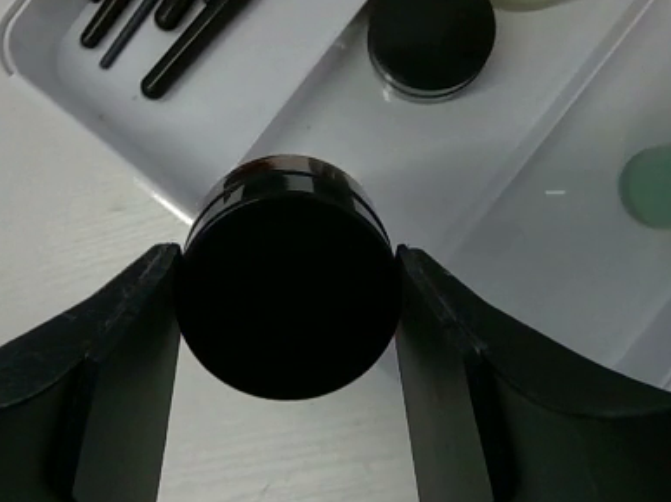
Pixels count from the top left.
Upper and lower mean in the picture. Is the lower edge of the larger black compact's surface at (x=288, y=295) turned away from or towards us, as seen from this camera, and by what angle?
Away by 23°.

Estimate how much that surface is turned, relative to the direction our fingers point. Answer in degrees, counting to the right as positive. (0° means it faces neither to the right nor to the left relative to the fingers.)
1

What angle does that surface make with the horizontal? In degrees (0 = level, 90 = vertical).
17°.

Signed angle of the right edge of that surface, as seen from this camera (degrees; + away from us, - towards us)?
0

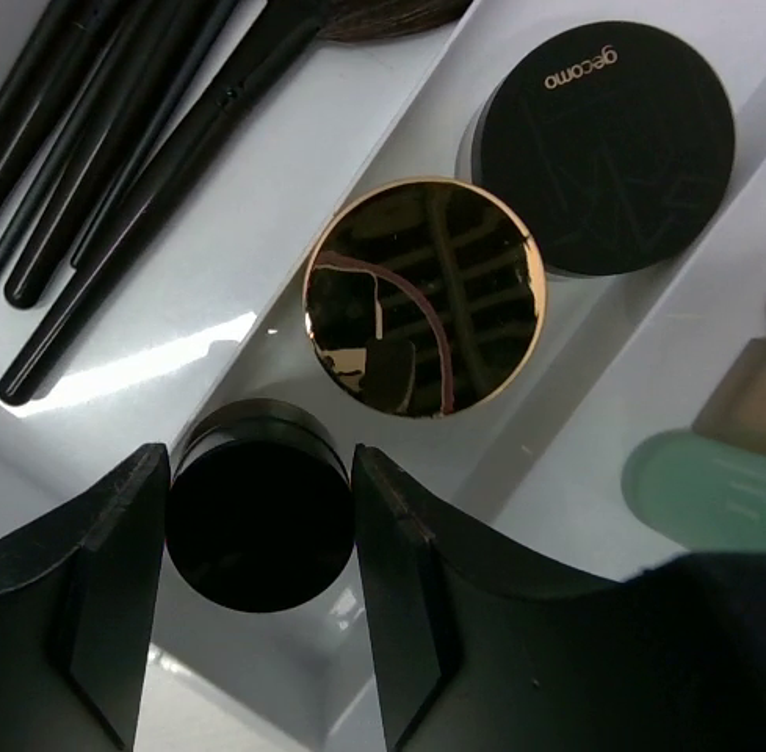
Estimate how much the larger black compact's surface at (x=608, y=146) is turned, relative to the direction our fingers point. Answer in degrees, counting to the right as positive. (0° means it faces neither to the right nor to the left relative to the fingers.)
-5

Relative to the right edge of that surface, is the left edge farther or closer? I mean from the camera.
Closer.

